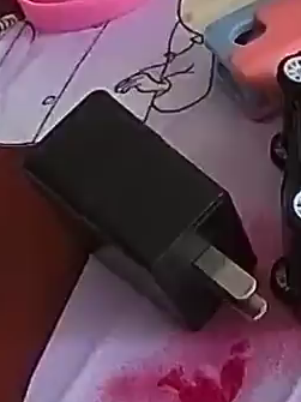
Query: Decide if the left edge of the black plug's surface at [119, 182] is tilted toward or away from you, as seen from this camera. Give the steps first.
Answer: Normal (right, down, forward): [-0.29, -0.51, -0.81]
Result: Away from me.
